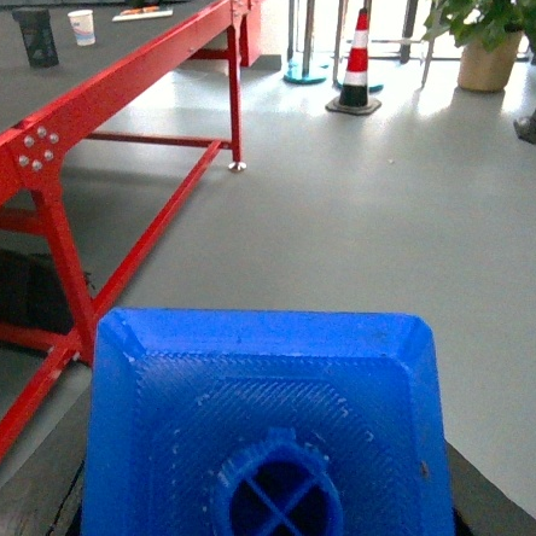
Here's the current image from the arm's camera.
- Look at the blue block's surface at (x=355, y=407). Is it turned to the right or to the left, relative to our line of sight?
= Right.
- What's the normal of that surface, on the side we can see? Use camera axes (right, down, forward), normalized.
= (0.11, -0.05, -0.99)
